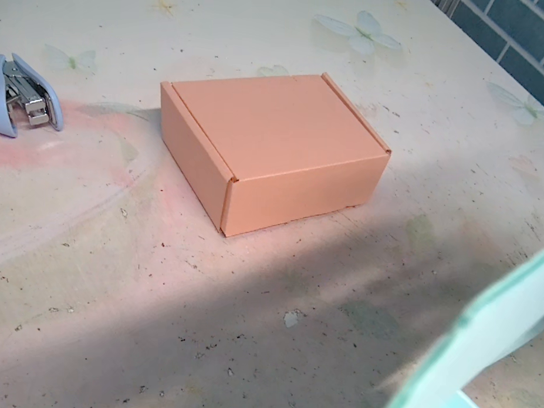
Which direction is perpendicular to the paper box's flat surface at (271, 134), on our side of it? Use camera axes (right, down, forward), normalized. (0.27, -0.76, -0.60)
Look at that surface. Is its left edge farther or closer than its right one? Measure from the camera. closer
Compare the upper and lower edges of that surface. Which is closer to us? lower
